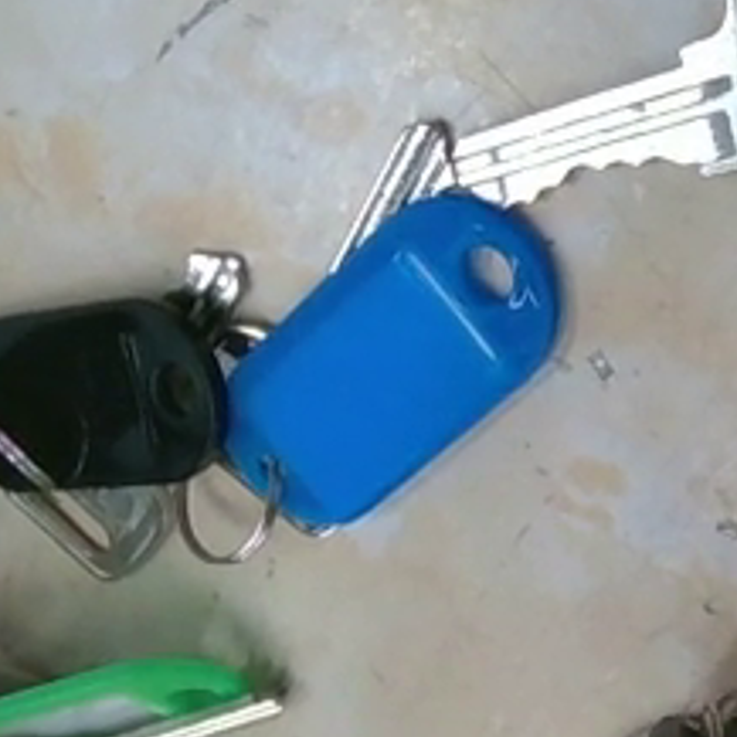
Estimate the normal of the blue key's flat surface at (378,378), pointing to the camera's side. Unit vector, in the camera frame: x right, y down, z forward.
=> [-0.50, 0.32, -0.81]
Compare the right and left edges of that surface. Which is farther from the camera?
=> left
